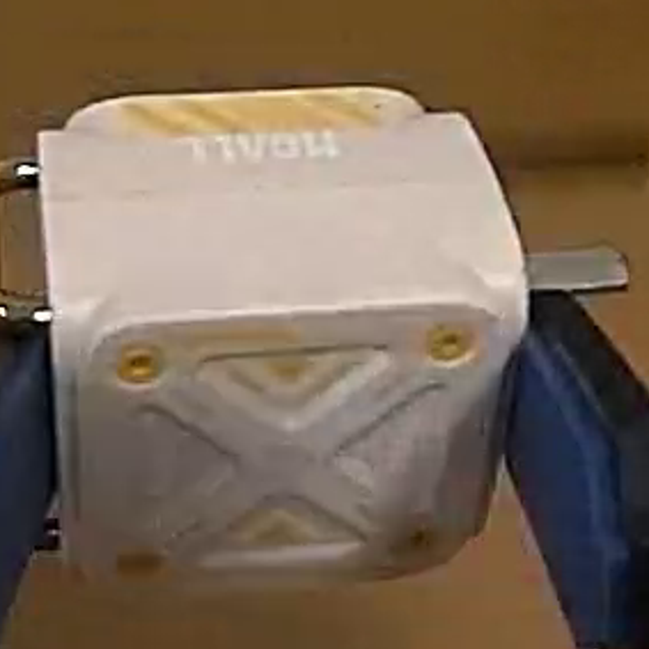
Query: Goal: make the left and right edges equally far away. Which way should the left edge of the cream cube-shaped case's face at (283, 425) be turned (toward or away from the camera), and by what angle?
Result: Turn it away from the camera by 10 deg.
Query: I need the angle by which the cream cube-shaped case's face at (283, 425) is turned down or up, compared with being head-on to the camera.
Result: Down by 38 deg.
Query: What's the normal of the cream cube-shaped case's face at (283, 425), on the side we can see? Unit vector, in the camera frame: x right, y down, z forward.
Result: x=0.15, y=0.57, z=-0.81
